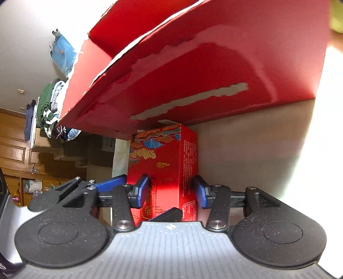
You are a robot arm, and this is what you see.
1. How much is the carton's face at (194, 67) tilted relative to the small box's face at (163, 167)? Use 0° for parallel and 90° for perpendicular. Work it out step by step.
Normal (right, down, forward): x=0.01, y=0.97, z=-0.24
Other normal: x=-0.58, y=-0.19, z=-0.79
Result: 90 deg
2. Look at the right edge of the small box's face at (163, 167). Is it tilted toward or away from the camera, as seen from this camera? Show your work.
Normal (right, down, forward): x=-0.58, y=-0.19, z=-0.79
Result: toward
